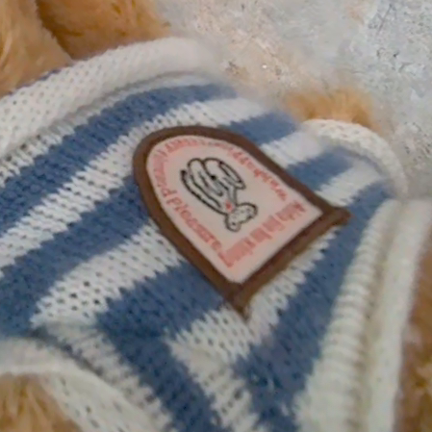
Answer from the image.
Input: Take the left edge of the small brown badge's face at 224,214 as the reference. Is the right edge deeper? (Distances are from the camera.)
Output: Yep.
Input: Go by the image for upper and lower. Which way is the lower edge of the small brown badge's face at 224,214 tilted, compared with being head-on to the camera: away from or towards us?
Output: Towards us.
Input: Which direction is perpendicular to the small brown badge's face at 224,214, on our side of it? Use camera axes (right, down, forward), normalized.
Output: x=0.41, y=-0.58, z=-0.71
